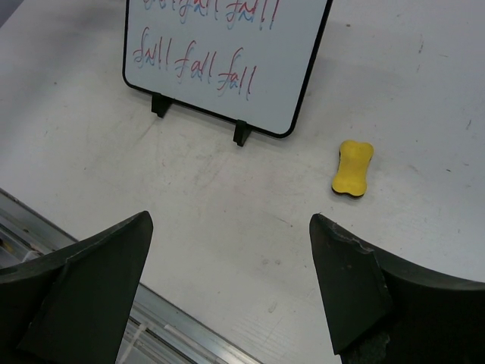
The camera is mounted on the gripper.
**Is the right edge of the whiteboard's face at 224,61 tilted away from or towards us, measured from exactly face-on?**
towards

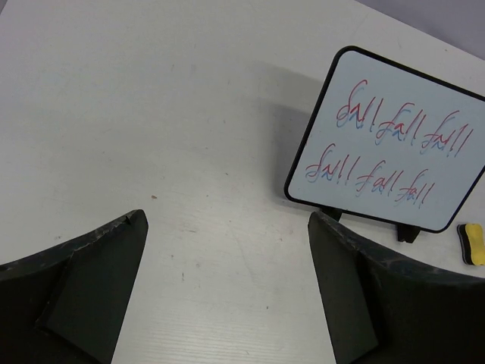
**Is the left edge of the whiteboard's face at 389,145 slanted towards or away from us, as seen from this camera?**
towards

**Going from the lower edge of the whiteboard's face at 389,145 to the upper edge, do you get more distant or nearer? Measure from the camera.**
nearer

